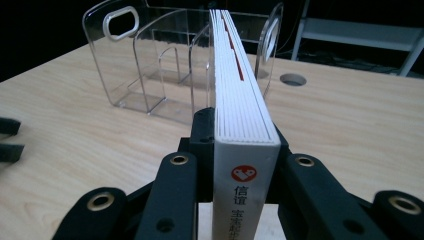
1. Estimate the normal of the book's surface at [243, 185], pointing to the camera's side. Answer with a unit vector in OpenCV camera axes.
x=-0.01, y=0.53, z=-0.85
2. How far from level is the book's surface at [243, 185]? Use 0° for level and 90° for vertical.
82 degrees
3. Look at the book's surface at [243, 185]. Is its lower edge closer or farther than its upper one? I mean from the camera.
farther
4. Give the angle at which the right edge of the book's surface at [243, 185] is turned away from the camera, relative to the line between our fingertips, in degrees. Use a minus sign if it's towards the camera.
-1
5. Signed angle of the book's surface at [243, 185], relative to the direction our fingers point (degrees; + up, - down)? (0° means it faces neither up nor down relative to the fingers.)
-14
